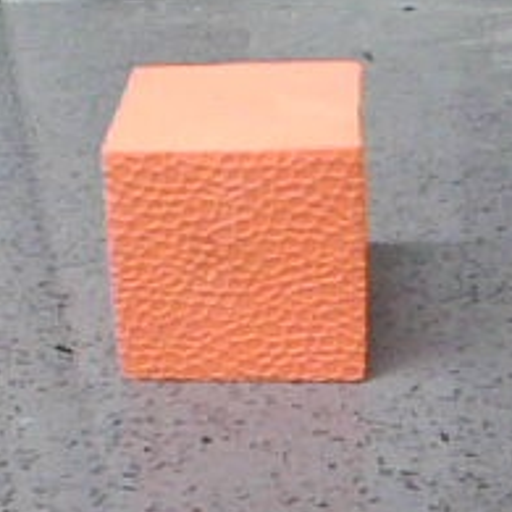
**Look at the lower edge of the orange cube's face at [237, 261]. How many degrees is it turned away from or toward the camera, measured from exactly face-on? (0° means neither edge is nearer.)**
away by 27 deg

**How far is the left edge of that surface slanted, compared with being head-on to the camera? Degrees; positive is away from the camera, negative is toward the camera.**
5

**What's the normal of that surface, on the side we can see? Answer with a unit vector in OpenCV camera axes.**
[-0.06, 0.44, -0.89]

